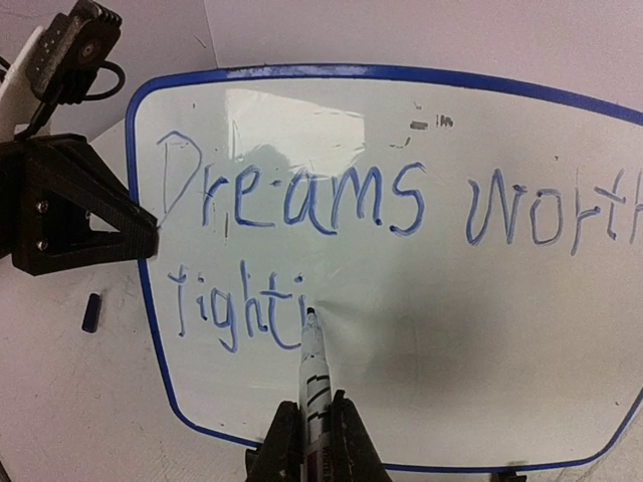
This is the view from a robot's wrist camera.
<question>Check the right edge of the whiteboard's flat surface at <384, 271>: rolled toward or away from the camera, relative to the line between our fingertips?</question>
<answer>toward the camera</answer>
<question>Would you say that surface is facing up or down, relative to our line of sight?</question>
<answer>down</answer>
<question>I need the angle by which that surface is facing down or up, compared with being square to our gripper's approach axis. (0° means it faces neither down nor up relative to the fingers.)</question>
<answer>9 degrees up</answer>
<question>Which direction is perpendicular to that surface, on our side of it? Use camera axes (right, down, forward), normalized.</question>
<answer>x=-0.19, y=0.30, z=-0.94</answer>
